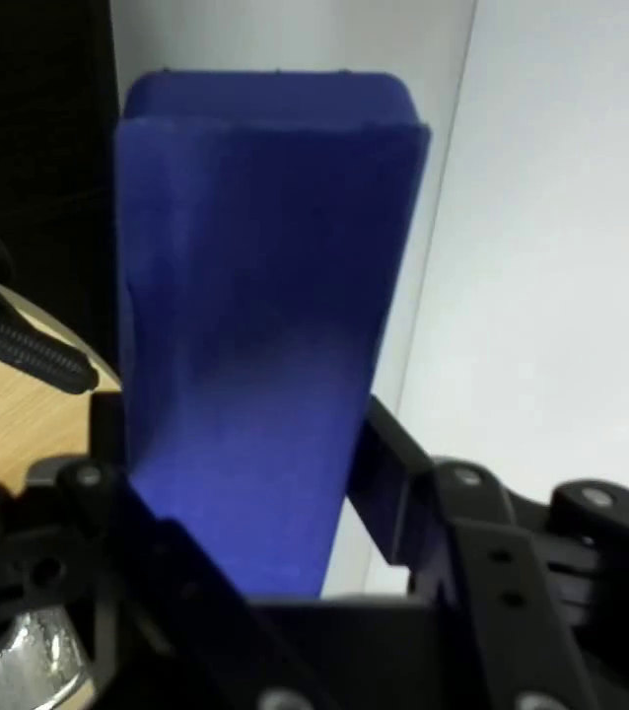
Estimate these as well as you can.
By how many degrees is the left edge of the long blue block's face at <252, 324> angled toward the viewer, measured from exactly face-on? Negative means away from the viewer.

3

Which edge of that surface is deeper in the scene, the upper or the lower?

the lower edge

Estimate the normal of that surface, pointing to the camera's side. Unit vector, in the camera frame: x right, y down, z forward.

x=0.12, y=0.50, z=-0.86

